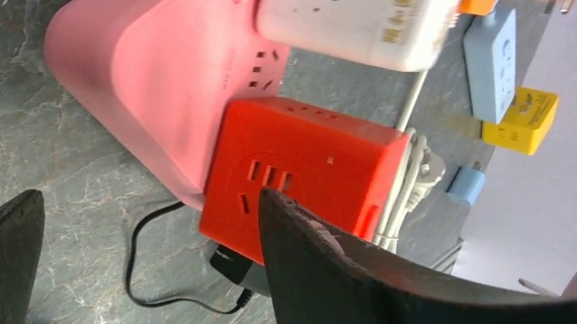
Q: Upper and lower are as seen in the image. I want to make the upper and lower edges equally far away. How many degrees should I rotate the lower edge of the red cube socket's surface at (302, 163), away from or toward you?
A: Turn it toward me by 2°
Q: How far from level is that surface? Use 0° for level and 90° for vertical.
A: 76°
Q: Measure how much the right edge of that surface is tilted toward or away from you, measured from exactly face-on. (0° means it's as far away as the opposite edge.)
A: Toward by 16°
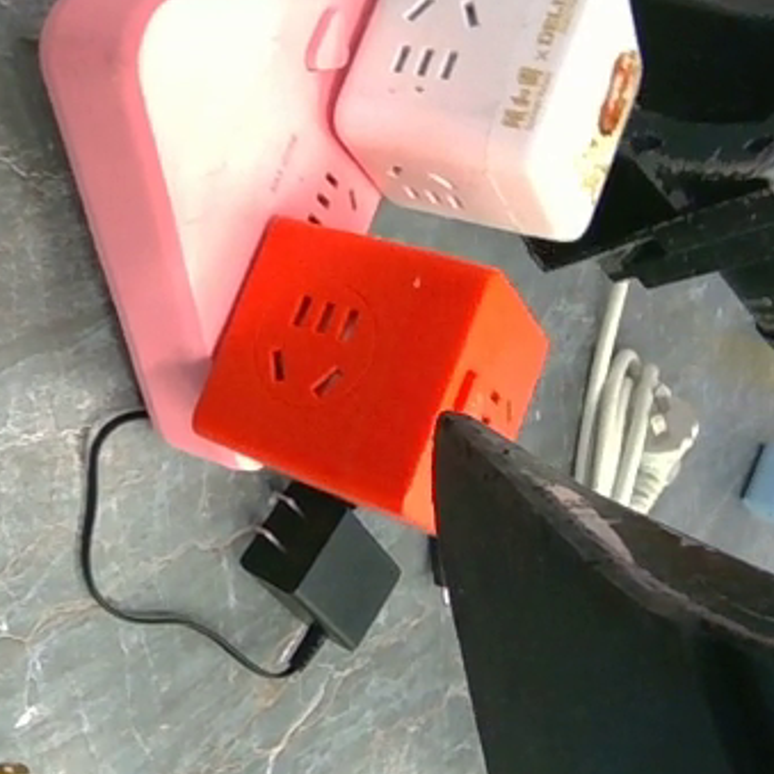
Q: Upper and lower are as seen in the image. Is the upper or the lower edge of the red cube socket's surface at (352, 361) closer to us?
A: Lower
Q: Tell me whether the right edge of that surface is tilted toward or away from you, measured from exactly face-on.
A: Toward
